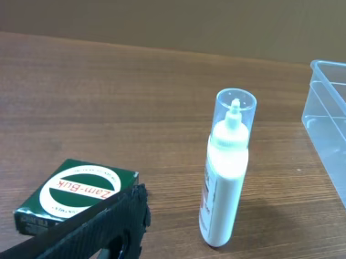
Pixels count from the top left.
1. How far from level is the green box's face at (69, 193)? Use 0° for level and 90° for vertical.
2 degrees.
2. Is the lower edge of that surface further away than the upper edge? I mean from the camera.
No.
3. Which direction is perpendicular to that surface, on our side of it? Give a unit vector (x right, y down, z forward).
[0.05, -0.77, -0.64]
